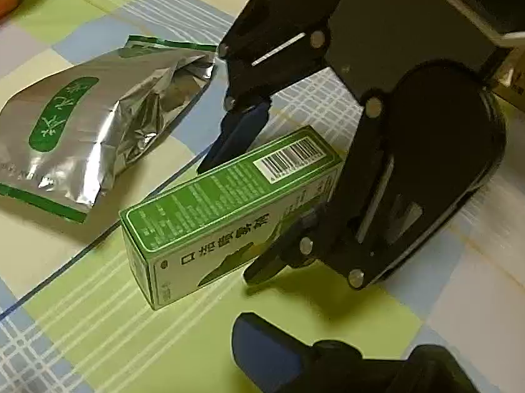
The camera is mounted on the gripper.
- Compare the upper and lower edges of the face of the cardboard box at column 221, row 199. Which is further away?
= Upper
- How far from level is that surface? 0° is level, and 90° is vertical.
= 2°
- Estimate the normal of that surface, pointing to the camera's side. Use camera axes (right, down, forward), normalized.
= x=0.17, y=-0.55, z=-0.82
